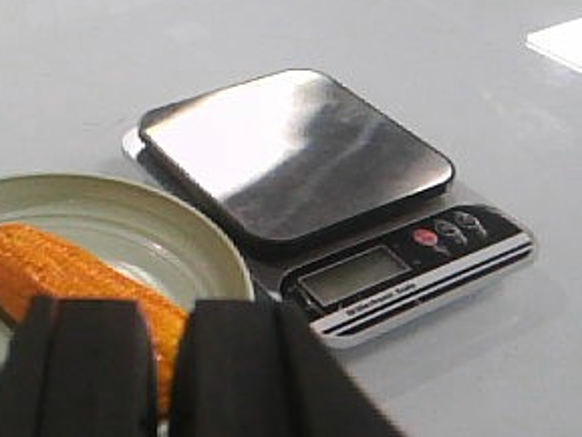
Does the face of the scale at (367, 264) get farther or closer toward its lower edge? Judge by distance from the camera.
Closer
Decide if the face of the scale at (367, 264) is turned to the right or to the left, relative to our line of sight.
Right
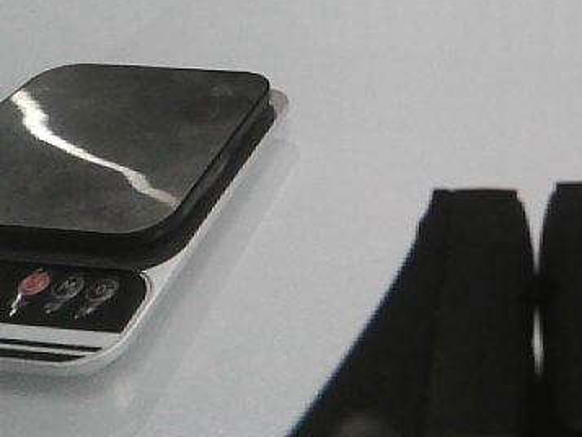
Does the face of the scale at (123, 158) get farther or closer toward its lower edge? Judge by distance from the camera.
Closer
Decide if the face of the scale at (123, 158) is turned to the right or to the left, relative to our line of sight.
Left
